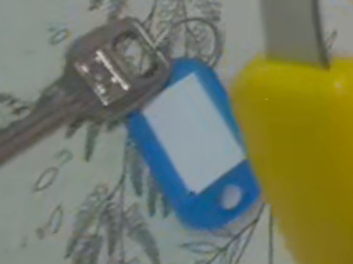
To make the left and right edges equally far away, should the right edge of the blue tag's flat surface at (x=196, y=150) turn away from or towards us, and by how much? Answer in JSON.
{"turn": "towards", "degrees": 19}
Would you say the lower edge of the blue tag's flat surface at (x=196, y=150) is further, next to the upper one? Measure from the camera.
No
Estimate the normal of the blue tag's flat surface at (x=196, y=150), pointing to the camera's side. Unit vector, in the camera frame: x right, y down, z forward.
(0.31, -0.31, -0.90)
